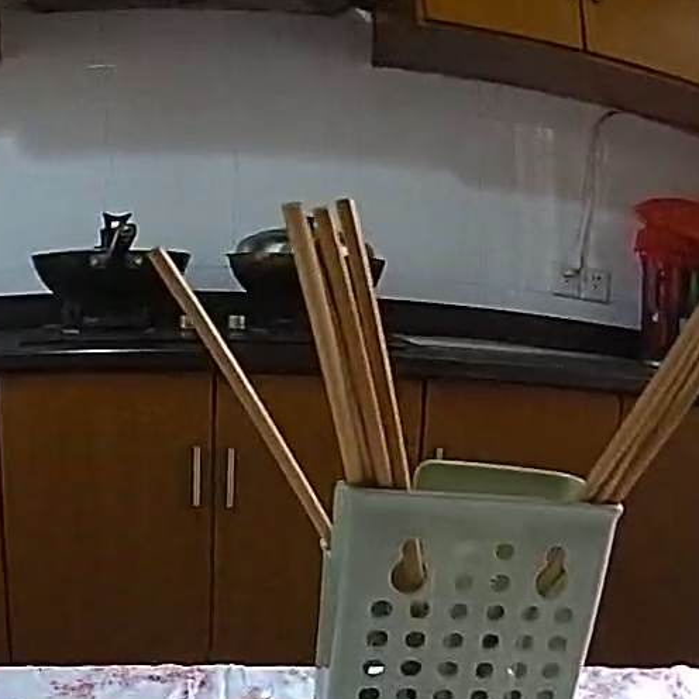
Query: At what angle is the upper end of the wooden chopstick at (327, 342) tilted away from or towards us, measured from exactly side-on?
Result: towards by 25°
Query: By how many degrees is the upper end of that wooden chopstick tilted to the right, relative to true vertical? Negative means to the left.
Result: -15
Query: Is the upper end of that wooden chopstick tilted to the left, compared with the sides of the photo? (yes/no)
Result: yes
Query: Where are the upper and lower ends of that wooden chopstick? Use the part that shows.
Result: (290, 202) and (359, 485)
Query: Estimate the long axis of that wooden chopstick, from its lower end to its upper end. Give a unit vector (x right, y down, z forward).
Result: x=-0.18, y=-0.89, z=-0.42
